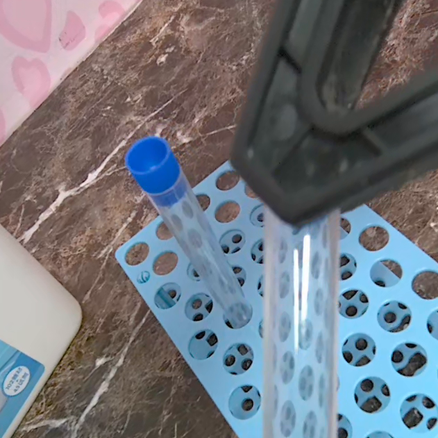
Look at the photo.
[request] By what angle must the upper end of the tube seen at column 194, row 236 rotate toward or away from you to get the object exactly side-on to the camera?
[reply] turn it away from me by 53 degrees
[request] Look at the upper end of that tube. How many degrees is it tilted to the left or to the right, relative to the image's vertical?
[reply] left by 31 degrees
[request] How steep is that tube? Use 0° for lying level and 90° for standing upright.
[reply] 86 degrees
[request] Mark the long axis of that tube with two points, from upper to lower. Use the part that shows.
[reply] column 137, row 141 and column 247, row 324
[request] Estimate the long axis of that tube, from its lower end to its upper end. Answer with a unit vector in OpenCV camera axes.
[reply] (-0.30, -0.58, -0.76)
